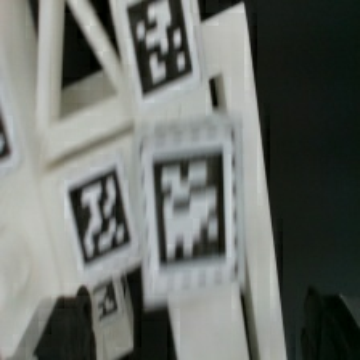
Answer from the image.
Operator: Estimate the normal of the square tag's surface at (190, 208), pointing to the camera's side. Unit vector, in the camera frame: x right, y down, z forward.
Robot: [0.05, 0.18, -0.98]
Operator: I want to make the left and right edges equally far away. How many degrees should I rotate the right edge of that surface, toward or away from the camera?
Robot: turn it 5 degrees toward the camera
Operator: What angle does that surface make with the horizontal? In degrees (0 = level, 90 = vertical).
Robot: 2 degrees
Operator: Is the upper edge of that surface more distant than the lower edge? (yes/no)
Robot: no
